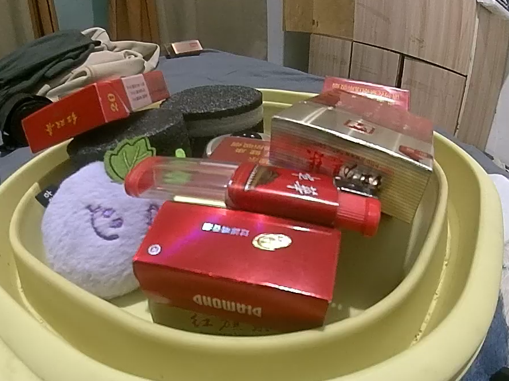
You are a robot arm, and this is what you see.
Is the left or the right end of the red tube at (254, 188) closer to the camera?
right
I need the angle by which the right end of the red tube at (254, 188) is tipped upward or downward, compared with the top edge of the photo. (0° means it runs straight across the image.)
10 degrees down
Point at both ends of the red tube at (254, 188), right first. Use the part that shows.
(380, 217) and (125, 172)
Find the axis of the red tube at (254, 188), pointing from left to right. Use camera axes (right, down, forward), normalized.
[0.95, 0.17, -0.28]
